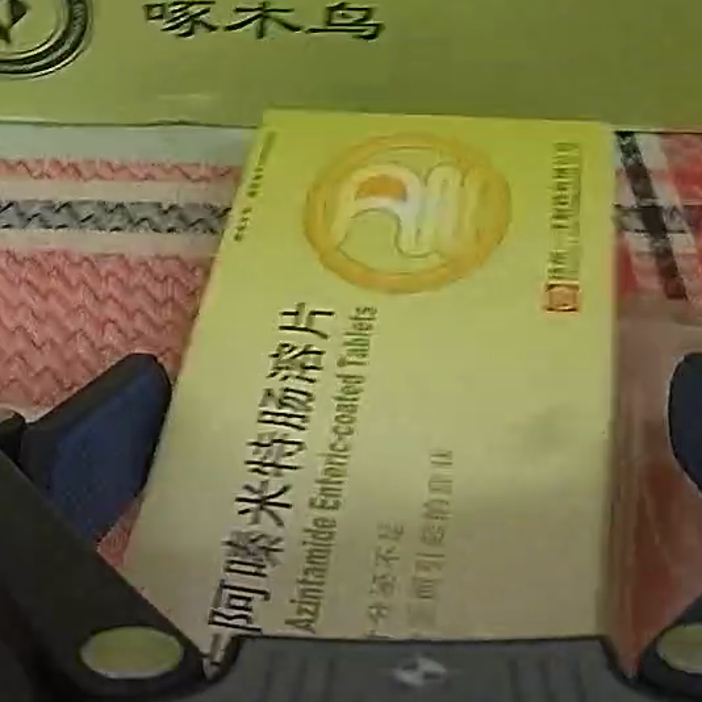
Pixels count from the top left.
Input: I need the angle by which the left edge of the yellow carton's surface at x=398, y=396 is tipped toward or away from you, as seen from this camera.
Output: Away from me by 1°.
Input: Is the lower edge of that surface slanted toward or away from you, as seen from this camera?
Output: Toward me.
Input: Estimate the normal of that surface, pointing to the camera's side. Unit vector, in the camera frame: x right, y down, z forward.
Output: (-0.05, -0.50, -0.86)
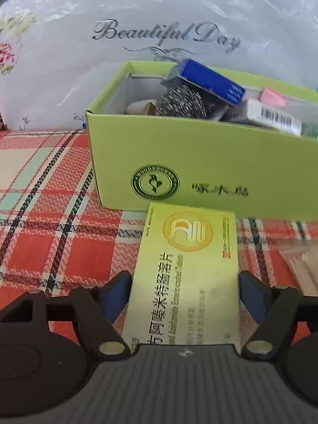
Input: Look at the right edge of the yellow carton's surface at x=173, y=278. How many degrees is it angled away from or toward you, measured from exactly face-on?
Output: Away from me by 3°.
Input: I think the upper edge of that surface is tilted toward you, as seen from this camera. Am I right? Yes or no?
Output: No.
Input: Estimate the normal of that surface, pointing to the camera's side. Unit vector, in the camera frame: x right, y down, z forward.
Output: (0.01, -0.74, -0.67)
